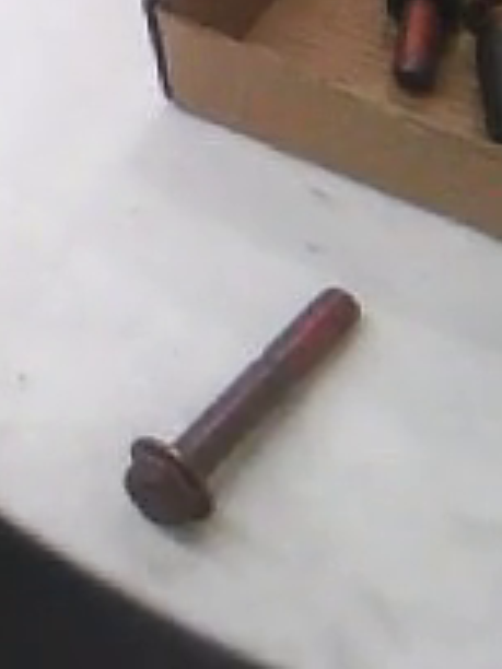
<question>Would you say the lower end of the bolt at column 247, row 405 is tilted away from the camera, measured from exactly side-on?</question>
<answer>No</answer>
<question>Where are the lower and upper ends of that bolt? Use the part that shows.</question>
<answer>column 143, row 513 and column 351, row 295</answer>
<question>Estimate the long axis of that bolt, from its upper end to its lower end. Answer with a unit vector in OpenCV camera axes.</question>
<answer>(-0.57, 0.61, -0.55)</answer>
